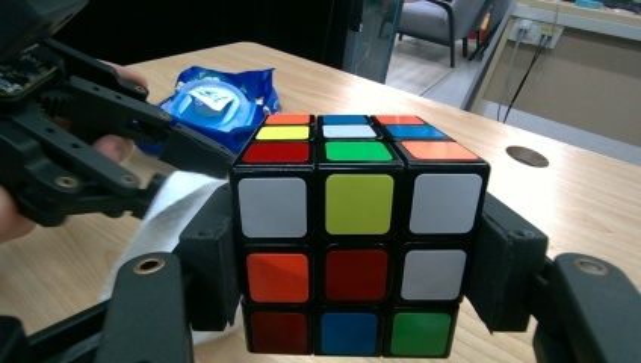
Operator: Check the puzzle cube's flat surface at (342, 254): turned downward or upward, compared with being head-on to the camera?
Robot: Down
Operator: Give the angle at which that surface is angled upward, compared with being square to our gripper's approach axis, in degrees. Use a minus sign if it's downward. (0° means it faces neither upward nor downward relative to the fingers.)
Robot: -3
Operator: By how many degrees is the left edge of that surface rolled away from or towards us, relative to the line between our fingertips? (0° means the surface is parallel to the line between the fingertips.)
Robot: Towards by 1 degree
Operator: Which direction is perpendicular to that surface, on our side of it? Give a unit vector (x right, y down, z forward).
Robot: x=0.02, y=0.36, z=-0.93
